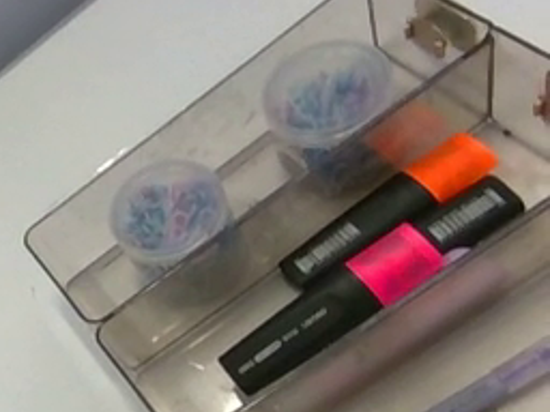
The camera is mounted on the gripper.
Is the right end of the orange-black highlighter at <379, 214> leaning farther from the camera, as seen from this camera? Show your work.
Ends: right <487, 144>; left <283, 276>
Axis, left to right (right, down, forward): (0.80, -0.57, 0.17)
Result: Yes.
